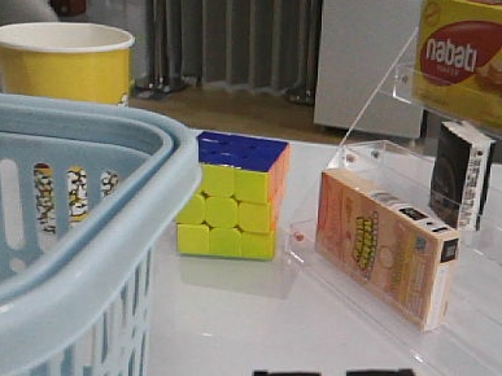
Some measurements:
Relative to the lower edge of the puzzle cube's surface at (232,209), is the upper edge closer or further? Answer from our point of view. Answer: closer
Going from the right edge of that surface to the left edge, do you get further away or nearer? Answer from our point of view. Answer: further away
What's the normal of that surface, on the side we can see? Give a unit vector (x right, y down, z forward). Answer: x=-0.20, y=0.39, z=-0.90
